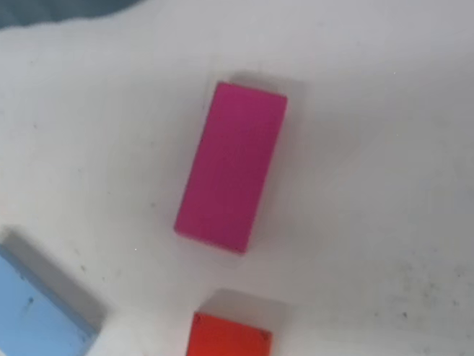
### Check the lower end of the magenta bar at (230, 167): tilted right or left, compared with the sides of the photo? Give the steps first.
Ends: lower (210, 244); upper (250, 87)
Result: Left.

